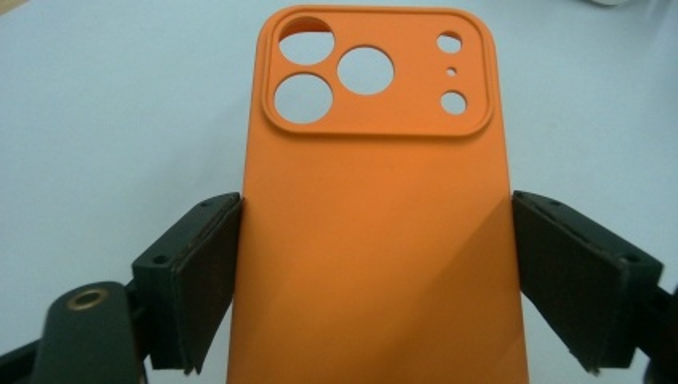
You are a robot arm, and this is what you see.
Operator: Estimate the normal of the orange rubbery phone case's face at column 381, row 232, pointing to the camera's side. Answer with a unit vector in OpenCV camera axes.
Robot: [0.00, -0.25, -0.97]
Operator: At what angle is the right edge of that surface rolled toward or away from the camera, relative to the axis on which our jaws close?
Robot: 0°.
